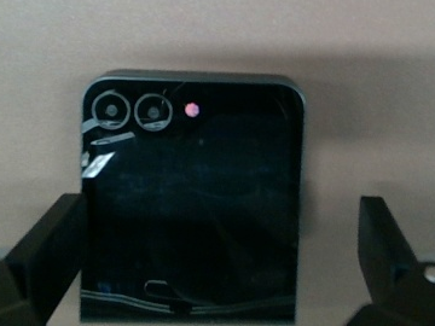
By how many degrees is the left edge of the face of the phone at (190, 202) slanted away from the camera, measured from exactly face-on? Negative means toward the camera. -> 5
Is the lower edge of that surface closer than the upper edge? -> No.
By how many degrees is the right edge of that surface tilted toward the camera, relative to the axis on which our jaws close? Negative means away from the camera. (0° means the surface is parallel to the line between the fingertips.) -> -2
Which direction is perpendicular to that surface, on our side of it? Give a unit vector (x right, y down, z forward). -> x=-0.04, y=0.32, z=-0.95
